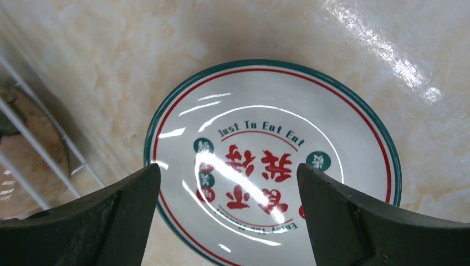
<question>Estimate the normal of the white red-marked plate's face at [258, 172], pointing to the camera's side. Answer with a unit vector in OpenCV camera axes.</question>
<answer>(-0.25, 0.36, -0.90)</answer>
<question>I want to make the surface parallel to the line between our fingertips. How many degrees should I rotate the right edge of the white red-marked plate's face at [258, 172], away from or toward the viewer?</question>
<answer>turn it away from the viewer by 15°</answer>
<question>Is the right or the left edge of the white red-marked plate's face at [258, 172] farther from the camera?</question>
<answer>left</answer>
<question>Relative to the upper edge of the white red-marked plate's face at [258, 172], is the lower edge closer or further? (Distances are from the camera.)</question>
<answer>further</answer>
